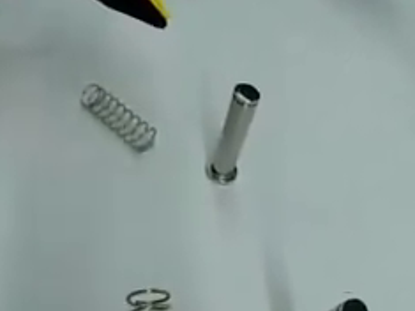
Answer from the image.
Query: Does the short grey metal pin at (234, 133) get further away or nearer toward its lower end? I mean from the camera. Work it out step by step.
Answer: Ends: lower (216, 182); upper (250, 85)
Axis, upper to lower (right, down, forward): (-0.18, 0.61, 0.77)
Result: further away
